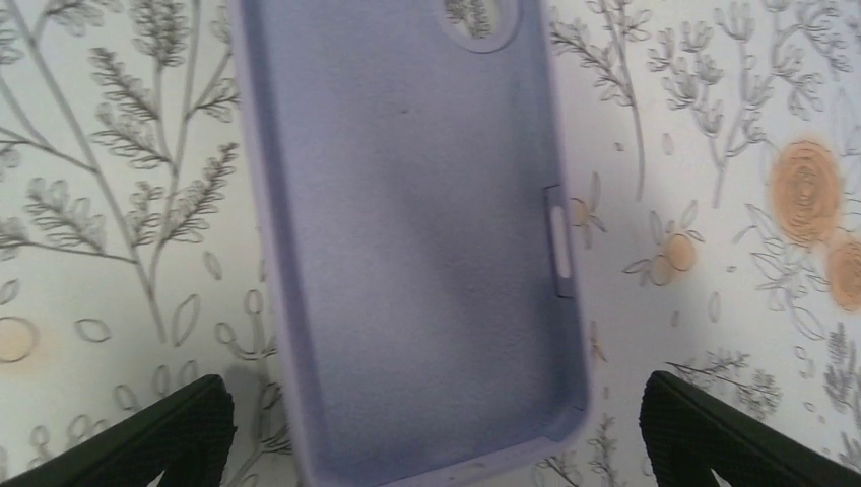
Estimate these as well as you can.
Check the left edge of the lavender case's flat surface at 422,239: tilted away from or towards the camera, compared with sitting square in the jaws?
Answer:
towards
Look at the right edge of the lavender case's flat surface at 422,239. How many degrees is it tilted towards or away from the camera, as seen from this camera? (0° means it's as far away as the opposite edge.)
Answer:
away by 16°
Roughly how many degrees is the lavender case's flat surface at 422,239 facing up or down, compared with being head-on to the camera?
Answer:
down by 1°
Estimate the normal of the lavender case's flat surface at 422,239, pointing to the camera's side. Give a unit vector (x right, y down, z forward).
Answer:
(0.30, 0.02, -0.95)
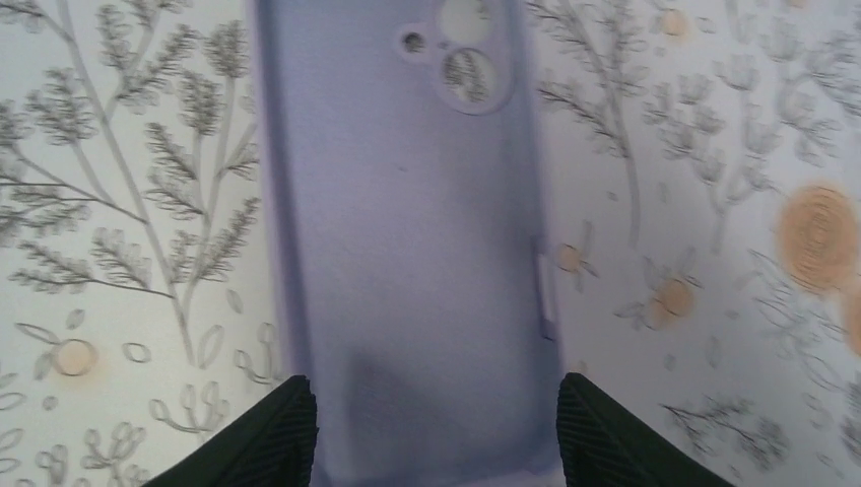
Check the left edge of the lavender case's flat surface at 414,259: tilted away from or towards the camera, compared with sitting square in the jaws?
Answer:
towards
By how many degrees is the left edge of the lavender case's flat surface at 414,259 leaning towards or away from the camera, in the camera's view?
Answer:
towards by 9°
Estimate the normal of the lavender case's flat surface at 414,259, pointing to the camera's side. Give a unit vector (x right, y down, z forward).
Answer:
(0.19, -0.01, -0.98)
